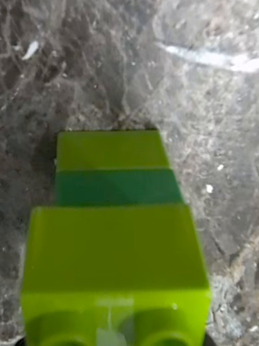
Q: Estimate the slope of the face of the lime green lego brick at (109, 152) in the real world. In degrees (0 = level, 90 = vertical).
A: 88°
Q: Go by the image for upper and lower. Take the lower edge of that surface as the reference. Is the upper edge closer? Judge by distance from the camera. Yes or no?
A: no
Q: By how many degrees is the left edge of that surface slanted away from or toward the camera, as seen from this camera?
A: toward the camera by 1°
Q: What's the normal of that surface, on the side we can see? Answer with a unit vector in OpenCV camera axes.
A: [0.03, -0.84, -0.55]
